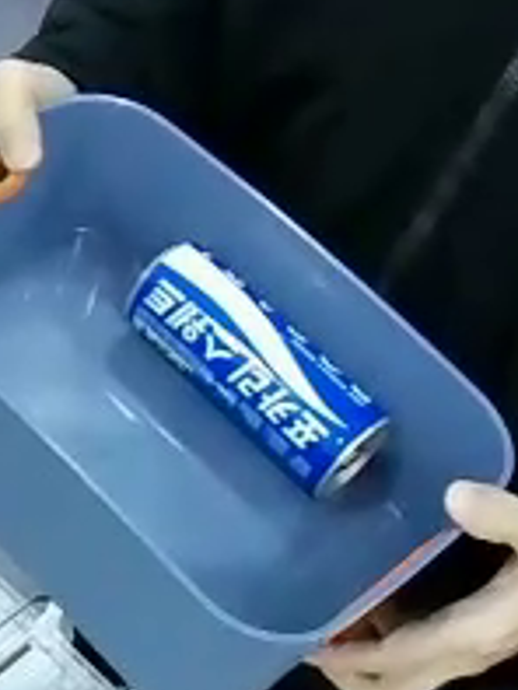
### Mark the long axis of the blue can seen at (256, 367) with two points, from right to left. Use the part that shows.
(359, 471) and (150, 267)

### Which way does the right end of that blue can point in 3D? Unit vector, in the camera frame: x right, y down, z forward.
x=0.70, y=0.67, z=-0.24

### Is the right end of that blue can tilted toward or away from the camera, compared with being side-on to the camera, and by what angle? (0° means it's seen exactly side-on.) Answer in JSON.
{"direction": "toward", "degrees": 14}

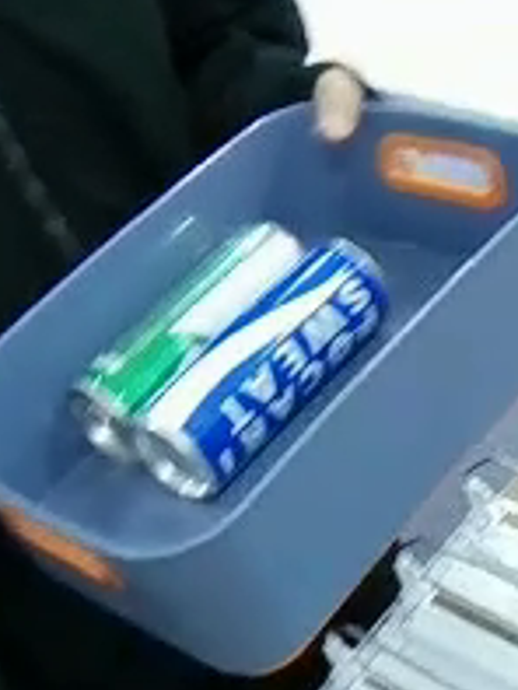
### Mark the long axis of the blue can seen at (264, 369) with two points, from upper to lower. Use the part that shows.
(372, 261) and (159, 482)

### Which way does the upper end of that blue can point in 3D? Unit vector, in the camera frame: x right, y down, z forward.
x=0.63, y=-0.64, z=0.43

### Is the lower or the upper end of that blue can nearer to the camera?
Lower.

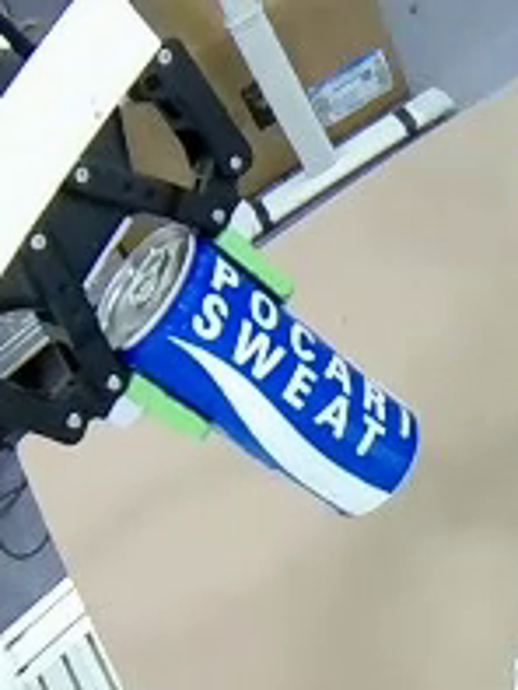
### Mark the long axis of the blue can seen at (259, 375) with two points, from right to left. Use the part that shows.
(402, 480) and (118, 267)

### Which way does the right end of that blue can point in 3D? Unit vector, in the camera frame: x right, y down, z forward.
x=0.68, y=0.51, z=0.52

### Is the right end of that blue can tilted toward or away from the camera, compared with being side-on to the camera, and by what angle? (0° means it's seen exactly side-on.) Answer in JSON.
{"direction": "away", "degrees": 33}

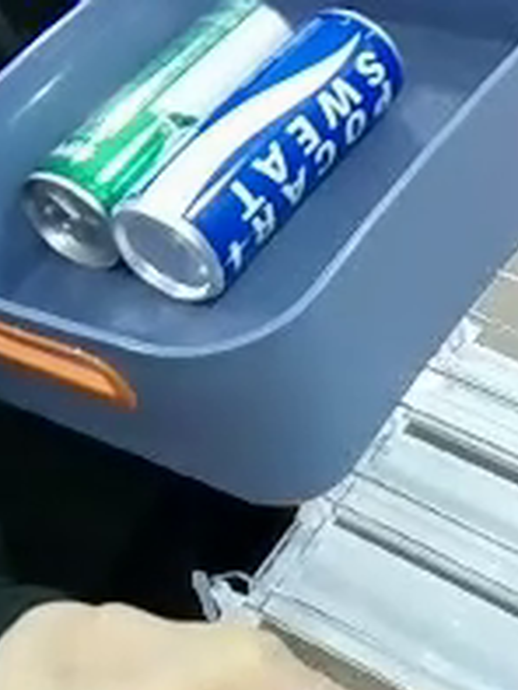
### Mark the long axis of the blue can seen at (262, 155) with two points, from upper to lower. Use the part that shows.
(386, 35) and (143, 279)

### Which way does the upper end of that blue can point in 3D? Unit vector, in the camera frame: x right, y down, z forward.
x=0.57, y=-0.69, z=0.45

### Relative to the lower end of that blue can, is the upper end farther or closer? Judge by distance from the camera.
Farther.

